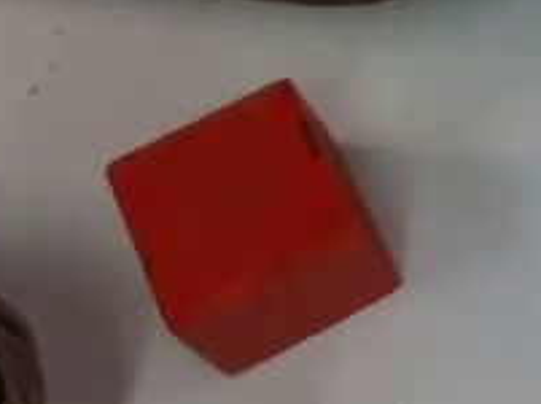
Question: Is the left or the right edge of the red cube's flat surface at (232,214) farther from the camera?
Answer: the left edge

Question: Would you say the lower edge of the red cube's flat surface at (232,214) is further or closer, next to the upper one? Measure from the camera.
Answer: closer

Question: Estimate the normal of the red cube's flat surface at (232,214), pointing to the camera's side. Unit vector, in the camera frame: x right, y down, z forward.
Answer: x=-0.29, y=-0.35, z=-0.89

